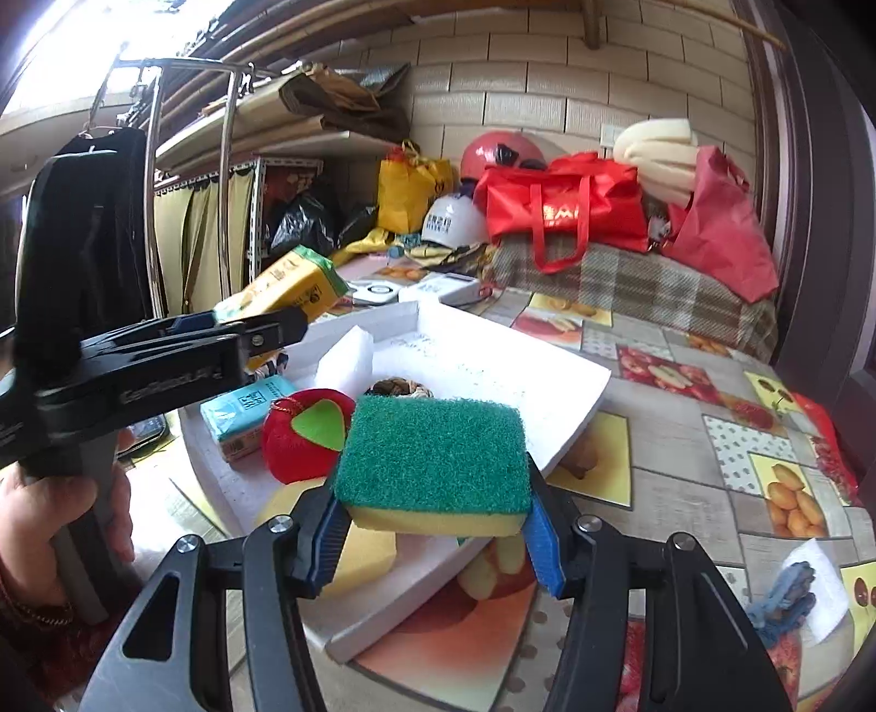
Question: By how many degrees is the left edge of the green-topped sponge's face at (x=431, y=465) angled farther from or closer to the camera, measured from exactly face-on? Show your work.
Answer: Normal (right, down, forward): (0.00, -0.71, -0.70)
Result: 1 degree farther

